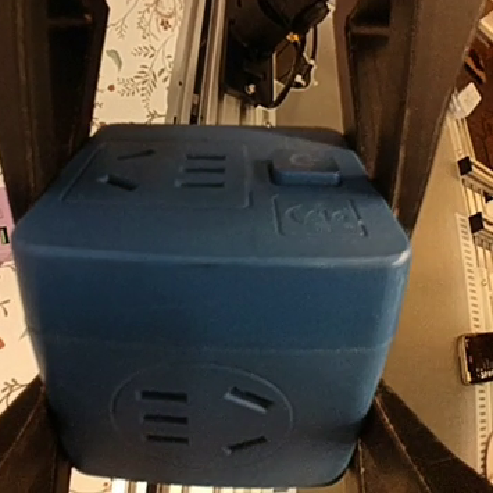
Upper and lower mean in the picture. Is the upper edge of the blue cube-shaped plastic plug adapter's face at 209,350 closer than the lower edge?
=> Yep.
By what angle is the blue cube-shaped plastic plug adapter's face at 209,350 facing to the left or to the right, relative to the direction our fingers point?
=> Left by 4°.
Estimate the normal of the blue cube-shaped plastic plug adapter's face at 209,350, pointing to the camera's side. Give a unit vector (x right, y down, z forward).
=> x=0.01, y=0.51, z=-0.86
